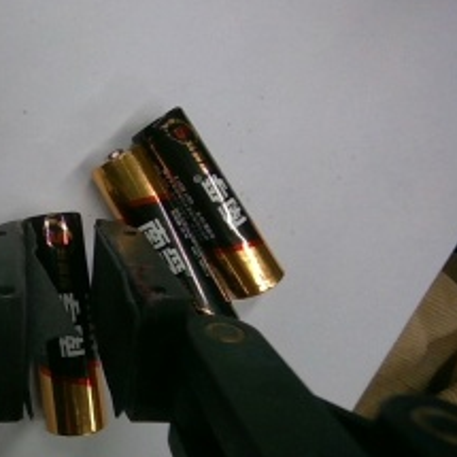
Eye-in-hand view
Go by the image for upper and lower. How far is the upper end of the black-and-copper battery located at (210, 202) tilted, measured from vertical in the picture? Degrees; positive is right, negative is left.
-30
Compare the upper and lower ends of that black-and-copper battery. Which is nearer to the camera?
Upper.
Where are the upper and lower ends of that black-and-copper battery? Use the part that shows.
(159, 118) and (262, 291)
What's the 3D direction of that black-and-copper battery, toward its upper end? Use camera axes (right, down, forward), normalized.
(-0.46, -0.86, -0.22)
